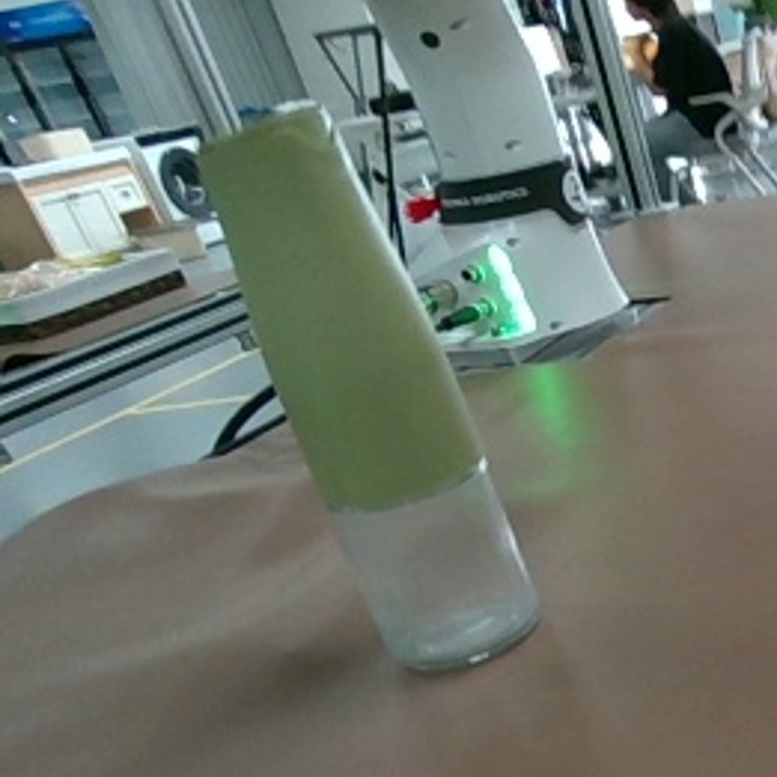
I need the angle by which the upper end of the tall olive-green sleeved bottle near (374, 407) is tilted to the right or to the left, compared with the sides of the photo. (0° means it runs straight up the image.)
22 deg to the left
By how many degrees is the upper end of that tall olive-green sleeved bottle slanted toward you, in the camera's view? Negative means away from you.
12
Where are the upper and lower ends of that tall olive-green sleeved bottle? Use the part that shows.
(254, 114) and (478, 662)
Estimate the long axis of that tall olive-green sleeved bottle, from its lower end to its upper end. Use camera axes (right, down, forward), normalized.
(-0.31, -0.93, -0.19)
